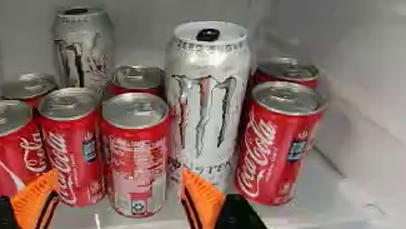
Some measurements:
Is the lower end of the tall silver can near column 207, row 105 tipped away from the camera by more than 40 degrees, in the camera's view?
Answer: no
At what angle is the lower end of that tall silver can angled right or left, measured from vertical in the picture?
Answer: left by 6 degrees
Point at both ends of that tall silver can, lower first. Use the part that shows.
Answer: column 199, row 185 and column 216, row 21
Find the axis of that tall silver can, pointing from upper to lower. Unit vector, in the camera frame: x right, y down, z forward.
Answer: [-0.08, 0.89, 0.44]
